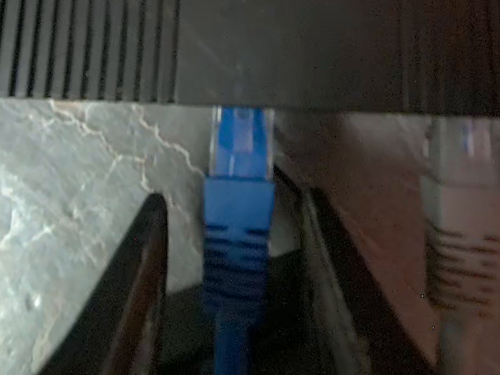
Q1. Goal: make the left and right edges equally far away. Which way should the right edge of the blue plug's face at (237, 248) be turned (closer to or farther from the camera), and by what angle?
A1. turn it farther from the camera by 2 degrees

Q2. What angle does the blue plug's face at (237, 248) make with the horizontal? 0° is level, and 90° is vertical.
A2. 11 degrees

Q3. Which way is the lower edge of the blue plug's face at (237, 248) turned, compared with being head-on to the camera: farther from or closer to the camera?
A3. farther

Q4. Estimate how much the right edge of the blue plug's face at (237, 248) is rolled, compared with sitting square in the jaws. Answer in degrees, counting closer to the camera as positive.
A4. 4

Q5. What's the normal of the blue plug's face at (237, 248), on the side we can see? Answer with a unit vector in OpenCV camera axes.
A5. (-0.01, 0.35, -0.94)

